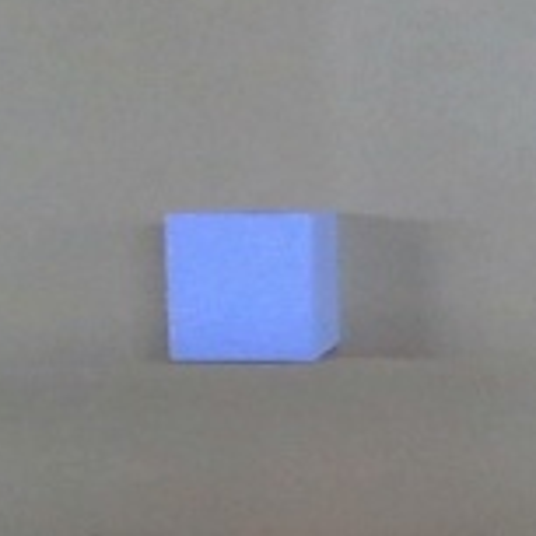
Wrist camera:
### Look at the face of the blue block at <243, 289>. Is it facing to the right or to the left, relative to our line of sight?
left

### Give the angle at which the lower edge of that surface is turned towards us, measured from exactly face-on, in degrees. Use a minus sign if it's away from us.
-6

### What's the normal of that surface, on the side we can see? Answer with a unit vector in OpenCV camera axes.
(-0.24, 0.09, -0.97)

